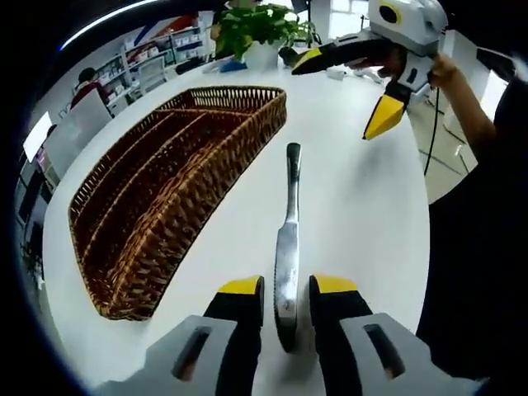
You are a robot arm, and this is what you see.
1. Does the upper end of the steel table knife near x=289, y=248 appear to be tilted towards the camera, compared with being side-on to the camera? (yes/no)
No
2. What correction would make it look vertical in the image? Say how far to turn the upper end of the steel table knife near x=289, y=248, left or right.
Turn it left by 4°
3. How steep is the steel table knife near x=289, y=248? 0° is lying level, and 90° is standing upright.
0°
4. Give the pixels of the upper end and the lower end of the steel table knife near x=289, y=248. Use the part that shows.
x=295, y=143 and x=281, y=351
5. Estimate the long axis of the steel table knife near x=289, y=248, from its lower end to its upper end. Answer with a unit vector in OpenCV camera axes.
(0.14, -0.81, 0.58)
